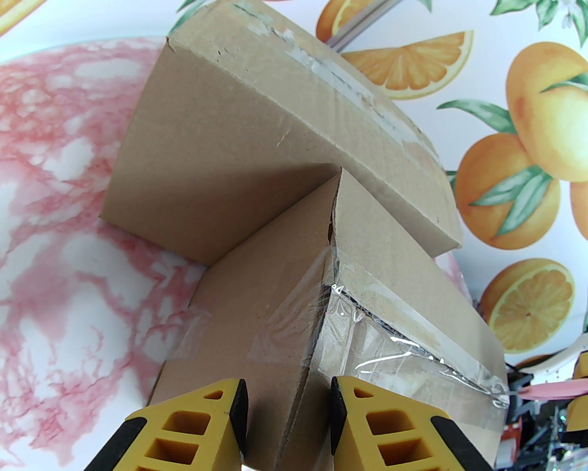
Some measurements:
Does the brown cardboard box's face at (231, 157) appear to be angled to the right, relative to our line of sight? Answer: no
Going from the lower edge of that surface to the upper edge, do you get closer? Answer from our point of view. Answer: yes
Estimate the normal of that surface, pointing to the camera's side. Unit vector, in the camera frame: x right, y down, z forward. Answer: (-0.08, 0.82, -0.57)
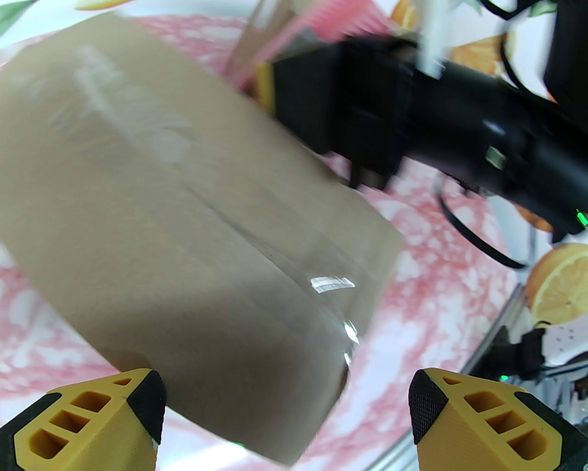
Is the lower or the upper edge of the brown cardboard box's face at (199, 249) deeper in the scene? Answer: upper
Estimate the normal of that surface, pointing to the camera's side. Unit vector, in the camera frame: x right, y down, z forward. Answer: (0.47, -0.31, -0.83)
